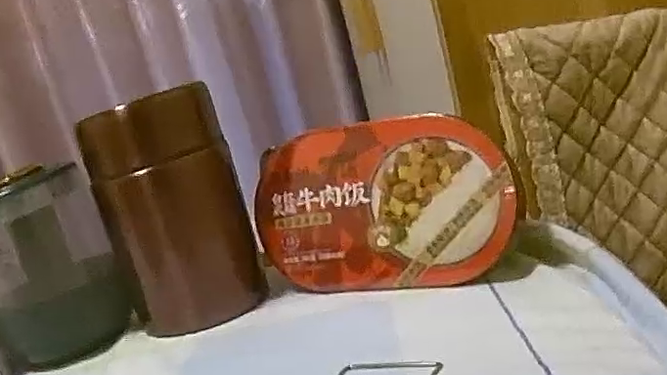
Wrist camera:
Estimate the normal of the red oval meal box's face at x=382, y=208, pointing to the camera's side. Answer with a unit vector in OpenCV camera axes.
[-0.44, -0.02, -0.90]

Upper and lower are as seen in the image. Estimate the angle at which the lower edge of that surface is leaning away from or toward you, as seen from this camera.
0°

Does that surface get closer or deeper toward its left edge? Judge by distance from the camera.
deeper

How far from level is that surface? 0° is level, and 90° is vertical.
74°

